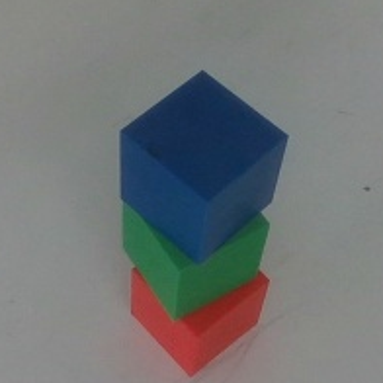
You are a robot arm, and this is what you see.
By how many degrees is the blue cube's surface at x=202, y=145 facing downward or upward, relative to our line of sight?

upward by 37 deg

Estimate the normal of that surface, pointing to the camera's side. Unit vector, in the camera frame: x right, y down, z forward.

x=0.02, y=-0.55, z=-0.83

